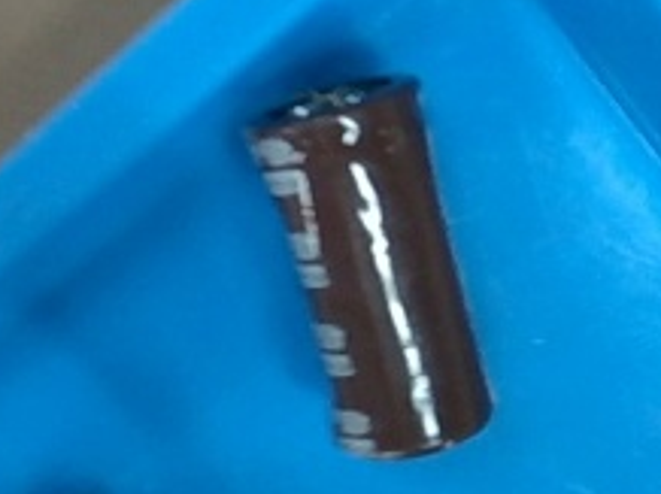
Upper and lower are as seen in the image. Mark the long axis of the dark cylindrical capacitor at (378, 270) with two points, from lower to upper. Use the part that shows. (430, 452) and (327, 90)
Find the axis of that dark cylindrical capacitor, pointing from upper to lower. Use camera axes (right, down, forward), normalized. [0.28, 0.94, 0.21]
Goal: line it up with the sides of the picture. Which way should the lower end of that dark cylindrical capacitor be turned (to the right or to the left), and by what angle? turn it 16° to the left
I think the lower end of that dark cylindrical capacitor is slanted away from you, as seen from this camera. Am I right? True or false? true
